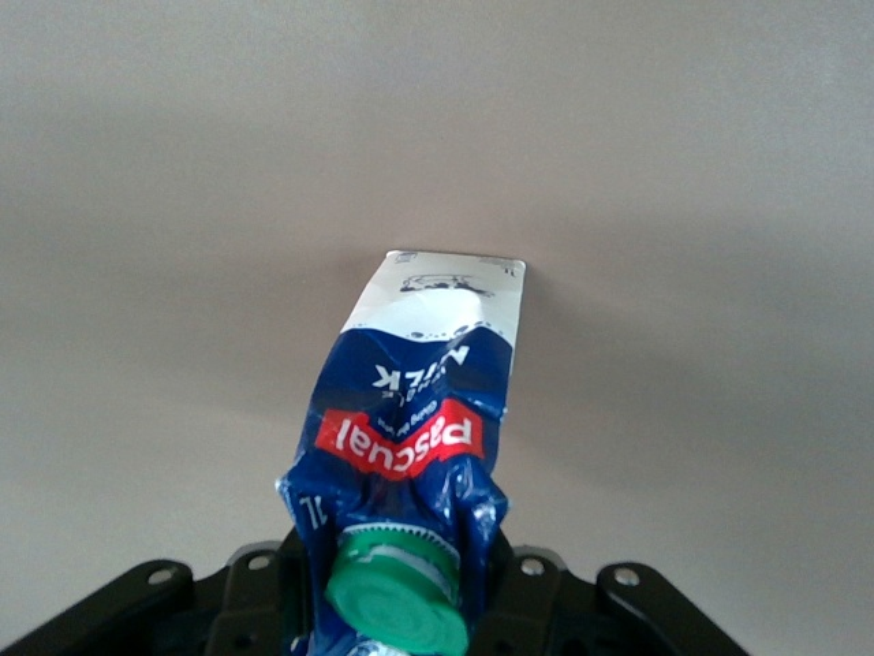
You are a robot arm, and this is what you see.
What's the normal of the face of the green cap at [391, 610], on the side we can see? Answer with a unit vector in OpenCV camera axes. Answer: (-0.23, 0.35, -0.91)
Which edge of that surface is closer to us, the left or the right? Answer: The right edge
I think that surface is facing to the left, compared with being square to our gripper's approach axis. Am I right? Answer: Yep
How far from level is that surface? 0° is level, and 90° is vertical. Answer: 7°
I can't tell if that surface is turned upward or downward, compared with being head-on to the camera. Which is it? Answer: Downward
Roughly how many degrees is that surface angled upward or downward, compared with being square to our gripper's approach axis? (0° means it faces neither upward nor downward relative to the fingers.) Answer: 15° downward
